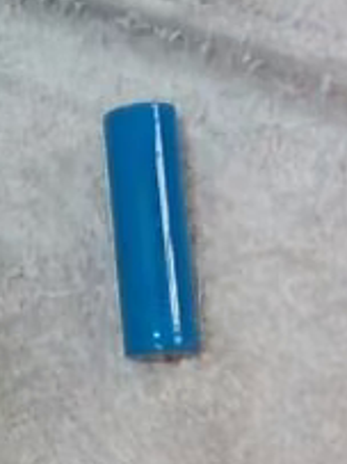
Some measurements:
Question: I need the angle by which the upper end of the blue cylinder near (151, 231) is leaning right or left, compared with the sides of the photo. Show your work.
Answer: Ends: upper (137, 103); lower (165, 358)
Result: left by 6°

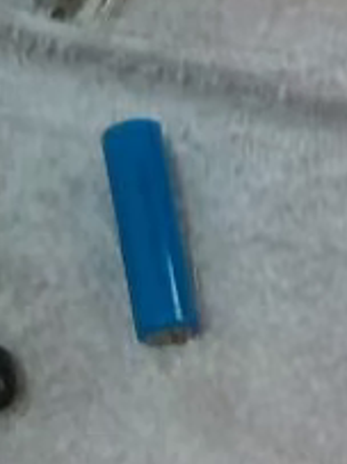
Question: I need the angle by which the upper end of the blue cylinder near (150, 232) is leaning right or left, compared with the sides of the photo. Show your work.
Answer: Ends: upper (128, 121); lower (172, 343)
Result: left by 11°

